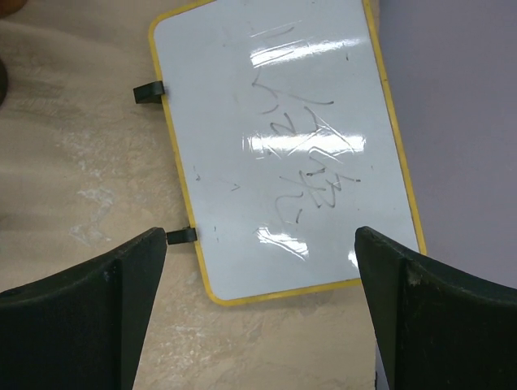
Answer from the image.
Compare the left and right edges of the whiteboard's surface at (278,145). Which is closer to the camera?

The right edge.

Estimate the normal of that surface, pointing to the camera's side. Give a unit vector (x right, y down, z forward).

(-0.20, 0.03, -0.98)

